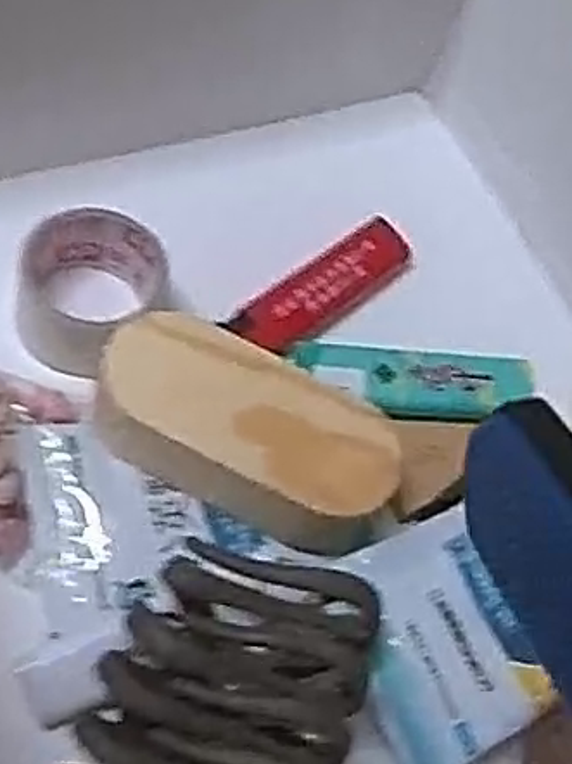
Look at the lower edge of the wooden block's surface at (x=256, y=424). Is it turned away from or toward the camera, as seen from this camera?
toward
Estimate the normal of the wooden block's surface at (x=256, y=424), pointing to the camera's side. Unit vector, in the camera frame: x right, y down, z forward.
(0.27, -0.46, -0.84)
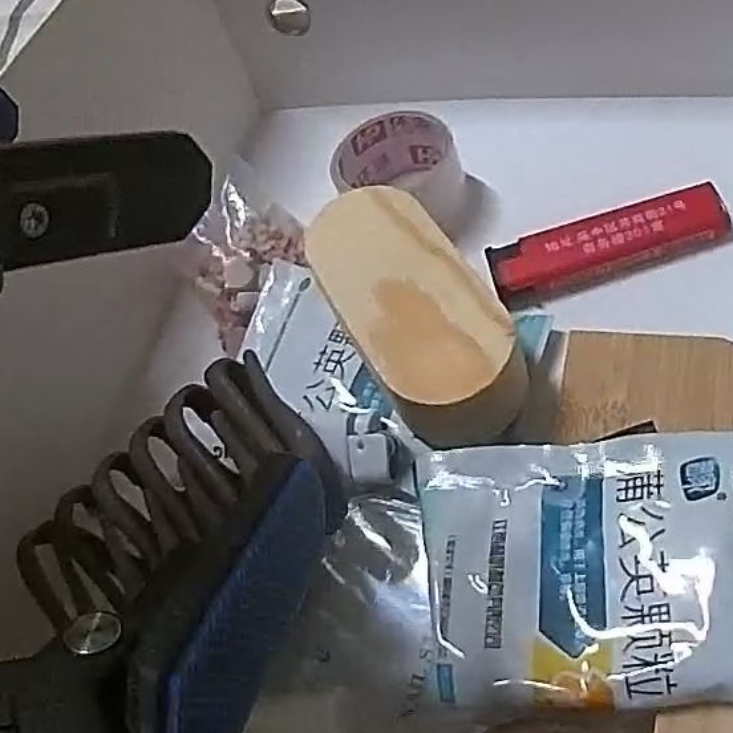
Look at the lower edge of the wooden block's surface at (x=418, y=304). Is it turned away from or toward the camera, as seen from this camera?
toward
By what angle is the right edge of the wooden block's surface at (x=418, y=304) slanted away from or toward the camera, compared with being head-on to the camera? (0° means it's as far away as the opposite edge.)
toward by 18°
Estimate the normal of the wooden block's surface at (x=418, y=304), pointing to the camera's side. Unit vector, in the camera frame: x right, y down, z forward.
(-0.31, -0.51, -0.80)
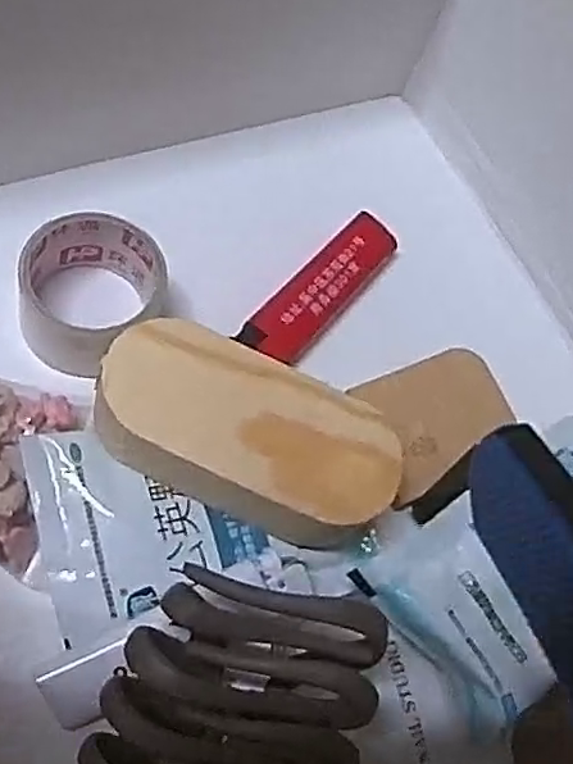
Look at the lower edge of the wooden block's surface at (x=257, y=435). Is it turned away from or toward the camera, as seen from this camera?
toward
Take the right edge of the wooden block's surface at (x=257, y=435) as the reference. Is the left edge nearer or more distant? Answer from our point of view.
nearer
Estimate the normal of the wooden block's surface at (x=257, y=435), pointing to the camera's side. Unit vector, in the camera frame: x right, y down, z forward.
(0.27, -0.38, -0.89)
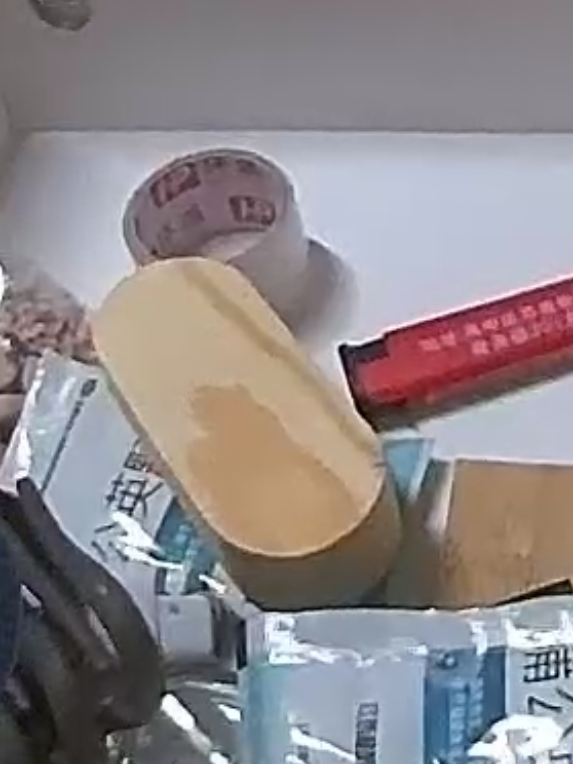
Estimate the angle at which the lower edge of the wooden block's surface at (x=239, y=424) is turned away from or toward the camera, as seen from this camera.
toward by 35°
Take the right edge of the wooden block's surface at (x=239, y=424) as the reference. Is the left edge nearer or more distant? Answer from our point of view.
more distant
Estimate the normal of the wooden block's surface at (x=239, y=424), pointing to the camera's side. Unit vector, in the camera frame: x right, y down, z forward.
(-0.19, -0.59, -0.79)
